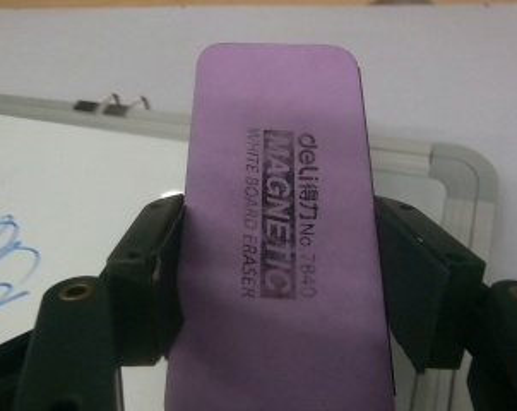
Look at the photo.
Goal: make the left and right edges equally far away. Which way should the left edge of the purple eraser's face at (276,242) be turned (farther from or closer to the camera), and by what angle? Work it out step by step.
Normal (right, down, forward): (0.00, -0.30, -0.95)
Result: Turn it farther from the camera by 3 deg.
